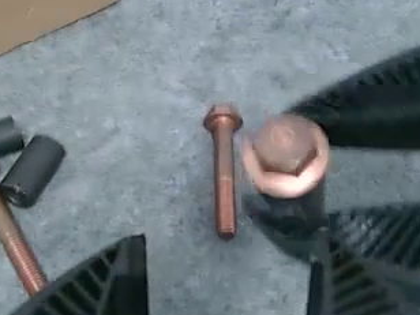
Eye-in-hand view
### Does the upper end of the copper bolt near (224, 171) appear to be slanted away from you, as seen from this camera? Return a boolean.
True

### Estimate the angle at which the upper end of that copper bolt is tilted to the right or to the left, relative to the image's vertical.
Left by 2 degrees

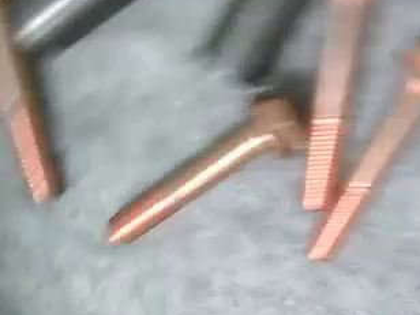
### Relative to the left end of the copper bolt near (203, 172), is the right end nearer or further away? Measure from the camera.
Nearer

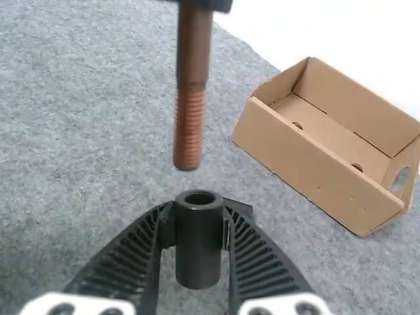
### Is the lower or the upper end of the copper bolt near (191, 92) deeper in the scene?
Lower

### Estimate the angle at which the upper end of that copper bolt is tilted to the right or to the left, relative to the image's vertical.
Right by 3 degrees

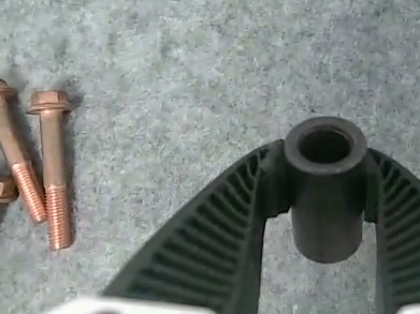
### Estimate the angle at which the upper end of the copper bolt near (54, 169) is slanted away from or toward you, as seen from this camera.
Away by 2 degrees

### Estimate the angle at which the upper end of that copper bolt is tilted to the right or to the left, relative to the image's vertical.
Left by 5 degrees

